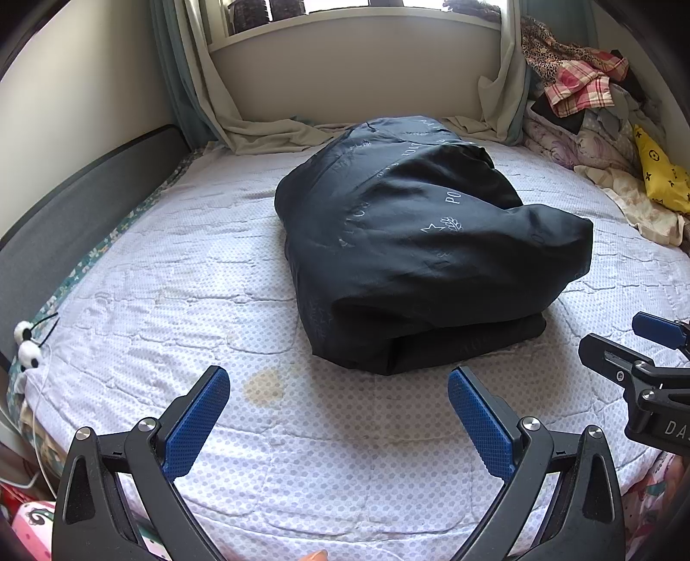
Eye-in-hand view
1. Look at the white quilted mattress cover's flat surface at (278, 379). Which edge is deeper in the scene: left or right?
Left.
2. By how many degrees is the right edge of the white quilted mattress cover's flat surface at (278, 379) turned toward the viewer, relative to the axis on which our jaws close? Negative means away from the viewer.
7
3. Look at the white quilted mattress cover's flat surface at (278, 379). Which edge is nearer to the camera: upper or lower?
Lower.
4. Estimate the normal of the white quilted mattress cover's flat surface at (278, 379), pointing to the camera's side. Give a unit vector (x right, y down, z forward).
[-0.09, -0.75, -0.65]
